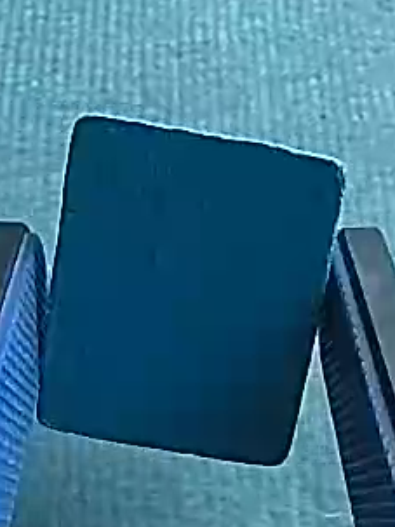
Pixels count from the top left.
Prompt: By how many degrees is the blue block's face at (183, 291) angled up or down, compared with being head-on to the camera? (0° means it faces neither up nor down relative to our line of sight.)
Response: Down by 21 degrees.

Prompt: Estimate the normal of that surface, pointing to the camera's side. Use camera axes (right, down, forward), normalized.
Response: x=-0.06, y=0.34, z=-0.94

